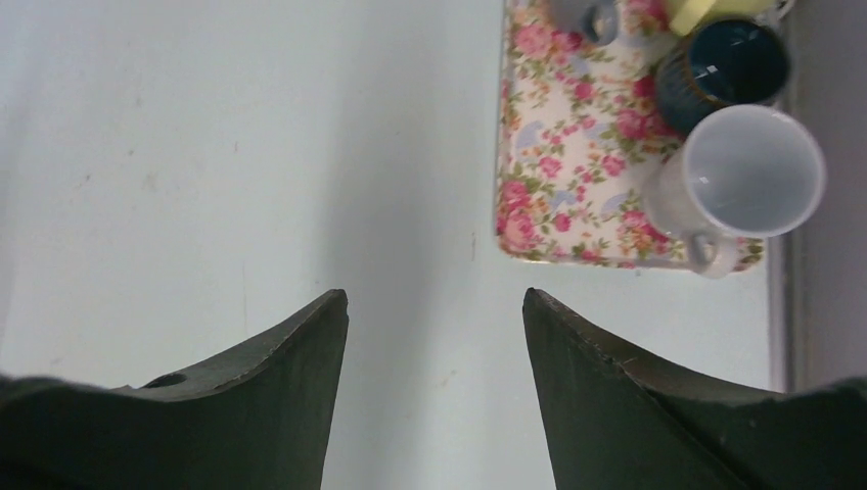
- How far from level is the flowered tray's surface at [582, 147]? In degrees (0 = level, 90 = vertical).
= 0 degrees
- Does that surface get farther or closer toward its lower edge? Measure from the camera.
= closer
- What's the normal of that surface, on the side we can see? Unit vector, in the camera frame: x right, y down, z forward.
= x=-0.09, y=-0.15, z=-0.98
